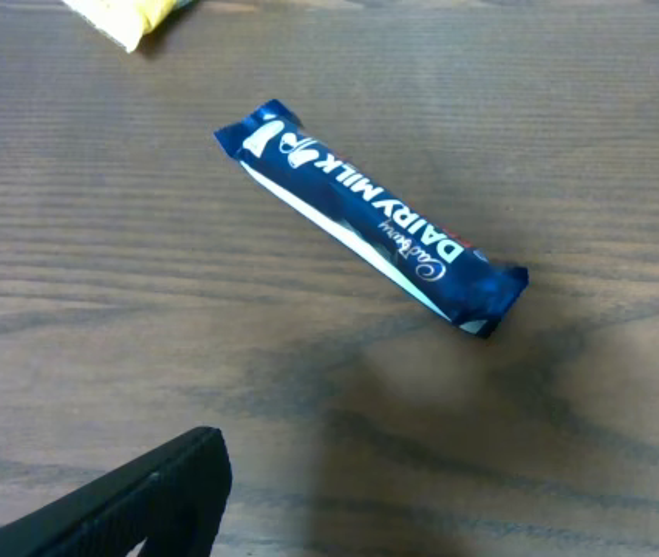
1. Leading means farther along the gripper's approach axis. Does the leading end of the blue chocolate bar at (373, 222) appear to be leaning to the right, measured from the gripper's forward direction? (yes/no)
No.
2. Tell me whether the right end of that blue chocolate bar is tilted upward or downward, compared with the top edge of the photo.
Downward.
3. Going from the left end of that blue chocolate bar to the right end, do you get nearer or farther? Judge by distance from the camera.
Nearer.
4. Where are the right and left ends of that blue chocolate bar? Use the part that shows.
(502, 318) and (227, 115)
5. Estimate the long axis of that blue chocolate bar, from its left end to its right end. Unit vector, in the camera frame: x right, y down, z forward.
x=0.70, y=0.57, z=-0.42
